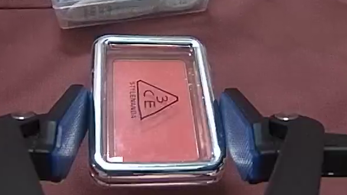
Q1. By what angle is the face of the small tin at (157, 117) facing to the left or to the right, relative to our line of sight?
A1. 2 degrees right.

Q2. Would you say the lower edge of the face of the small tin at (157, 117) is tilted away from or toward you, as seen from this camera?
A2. Toward.

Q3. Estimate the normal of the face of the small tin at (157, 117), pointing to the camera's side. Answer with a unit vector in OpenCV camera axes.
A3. (0.05, -0.61, -0.79)

